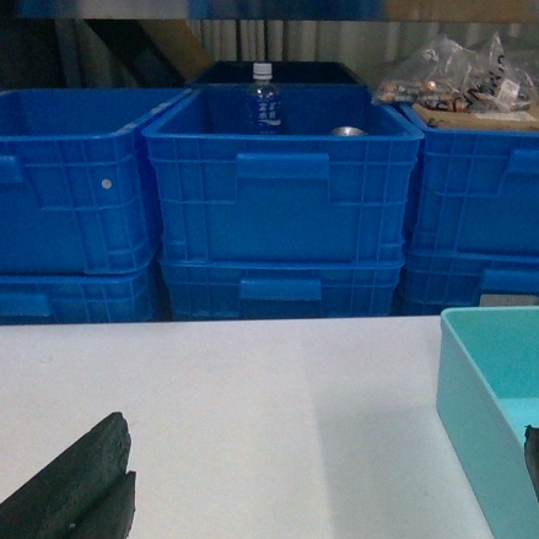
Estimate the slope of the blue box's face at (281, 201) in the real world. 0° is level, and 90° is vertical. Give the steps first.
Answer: Normal (right, down, forward): (-0.02, 0.48, -0.88)
Up: (-0.03, -0.90, -0.44)
Result: 88°.
